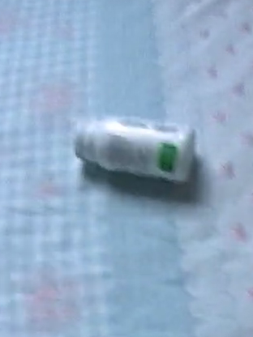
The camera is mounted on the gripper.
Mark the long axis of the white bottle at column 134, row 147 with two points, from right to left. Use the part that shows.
column 194, row 157 and column 74, row 138

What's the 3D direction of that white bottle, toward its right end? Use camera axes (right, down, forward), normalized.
(0.94, 0.17, -0.31)

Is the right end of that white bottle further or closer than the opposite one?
Closer.

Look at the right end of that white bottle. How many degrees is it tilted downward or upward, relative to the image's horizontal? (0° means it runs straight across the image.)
9° down.

